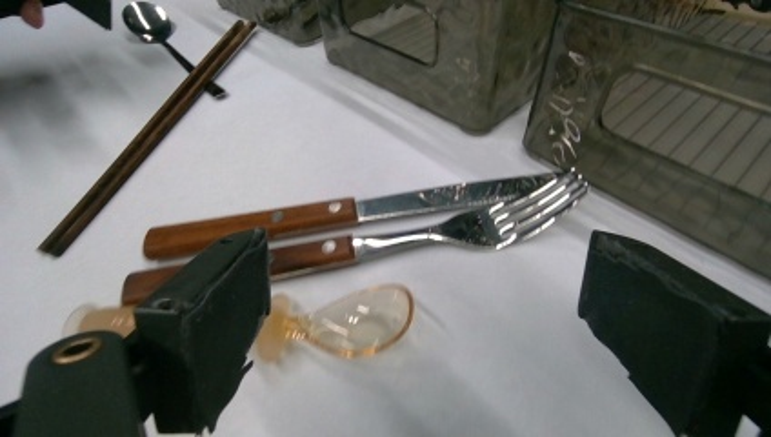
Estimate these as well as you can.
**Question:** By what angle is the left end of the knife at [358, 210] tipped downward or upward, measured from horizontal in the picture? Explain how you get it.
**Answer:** Ends: left [142, 240]; right [562, 182]
Result: Down by 8°.

